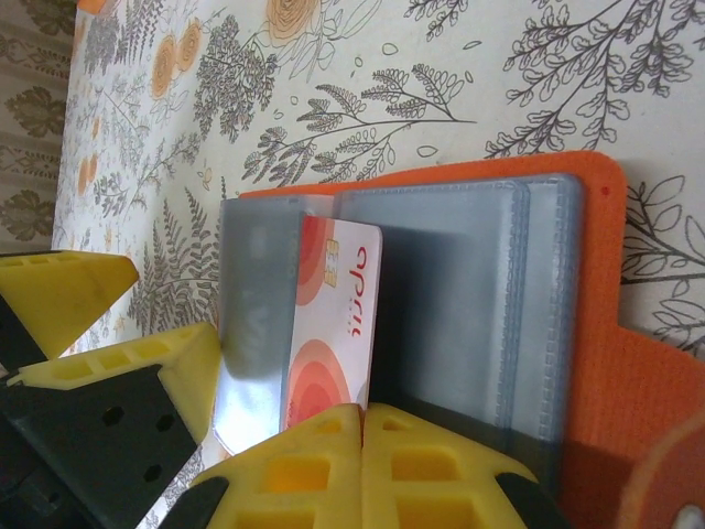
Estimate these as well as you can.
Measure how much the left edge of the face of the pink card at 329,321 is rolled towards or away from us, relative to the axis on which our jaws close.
Away by 60 deg

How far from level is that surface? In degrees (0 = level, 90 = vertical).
14 deg

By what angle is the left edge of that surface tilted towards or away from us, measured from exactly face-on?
Away by 64 deg

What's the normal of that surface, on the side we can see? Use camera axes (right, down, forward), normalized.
[-0.87, -0.04, -0.49]

